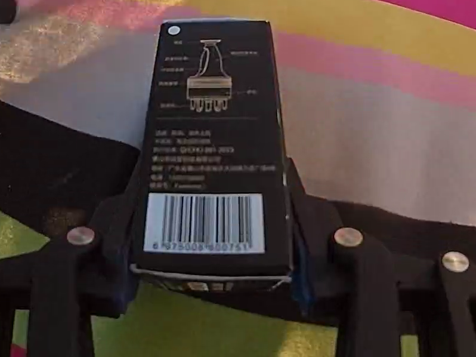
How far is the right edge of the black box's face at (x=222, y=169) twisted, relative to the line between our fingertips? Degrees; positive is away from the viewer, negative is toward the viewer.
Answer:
-1
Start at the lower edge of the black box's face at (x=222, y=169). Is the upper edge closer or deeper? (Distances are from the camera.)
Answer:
Deeper
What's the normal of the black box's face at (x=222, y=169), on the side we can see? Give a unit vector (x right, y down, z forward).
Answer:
x=0.03, y=-0.39, z=-0.92
